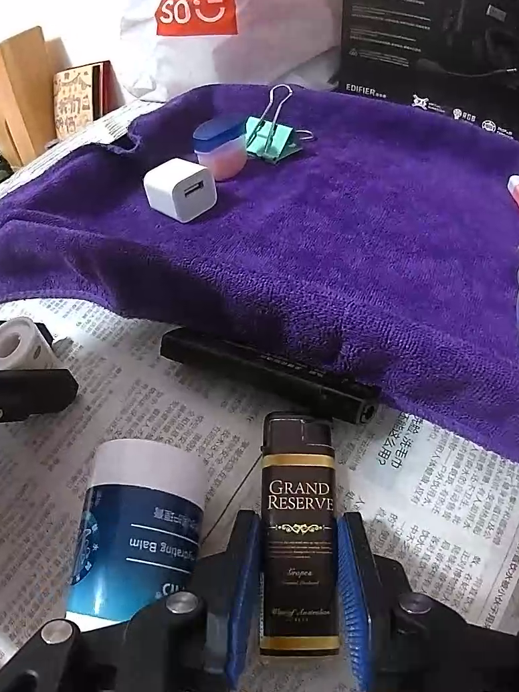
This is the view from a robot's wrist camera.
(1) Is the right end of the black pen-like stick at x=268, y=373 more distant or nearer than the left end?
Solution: Nearer
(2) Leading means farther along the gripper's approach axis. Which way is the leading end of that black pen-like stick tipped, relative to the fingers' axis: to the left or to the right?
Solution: To the left
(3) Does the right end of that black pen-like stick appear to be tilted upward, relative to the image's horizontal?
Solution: No
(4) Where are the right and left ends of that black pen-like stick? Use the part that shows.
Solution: x=375, y=412 and x=161, y=337
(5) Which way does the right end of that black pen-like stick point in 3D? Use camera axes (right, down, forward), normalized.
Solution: x=0.88, y=0.29, z=-0.38
